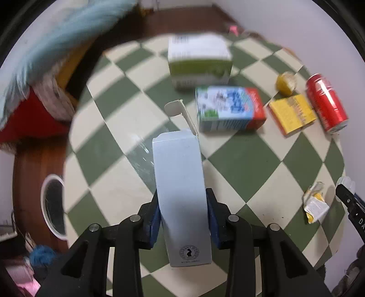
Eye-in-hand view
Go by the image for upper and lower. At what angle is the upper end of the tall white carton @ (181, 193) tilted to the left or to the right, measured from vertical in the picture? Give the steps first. Ends: upper (173, 119); lower (190, 266)
Result: To the left by 7 degrees.
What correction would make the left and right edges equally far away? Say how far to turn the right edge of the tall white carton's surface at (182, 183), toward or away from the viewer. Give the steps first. Normal (right, down, forward): x=-0.04, y=-0.17, z=-0.99
Result: Turn it away from the viewer by 2 degrees.
